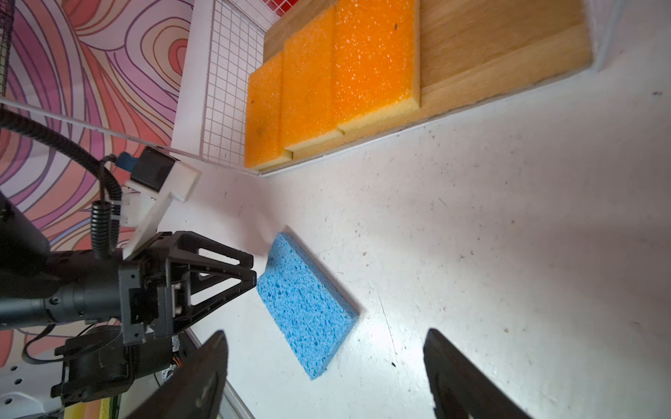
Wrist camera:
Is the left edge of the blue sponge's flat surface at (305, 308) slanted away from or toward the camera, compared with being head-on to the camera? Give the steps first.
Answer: Normal (right, down, forward): [-0.61, -0.10, -0.79]
Result: Away
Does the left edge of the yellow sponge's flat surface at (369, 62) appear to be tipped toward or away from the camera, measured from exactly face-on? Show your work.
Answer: Normal (right, down, forward): [-0.62, -0.11, -0.78]
Result: Away
